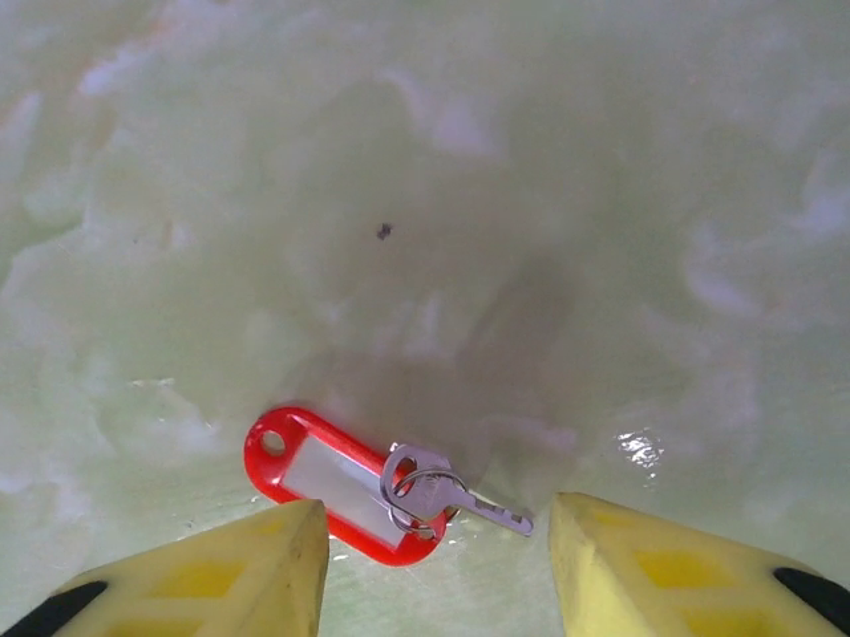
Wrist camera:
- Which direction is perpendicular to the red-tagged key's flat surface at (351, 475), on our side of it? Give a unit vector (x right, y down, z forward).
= (-0.07, 0.14, -0.99)
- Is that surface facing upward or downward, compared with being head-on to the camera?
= Down.
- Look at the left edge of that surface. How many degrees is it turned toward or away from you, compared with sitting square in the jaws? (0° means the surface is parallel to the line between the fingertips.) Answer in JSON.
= {"direction": "away", "degrees": 3}
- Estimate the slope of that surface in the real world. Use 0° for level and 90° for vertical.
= 1°.
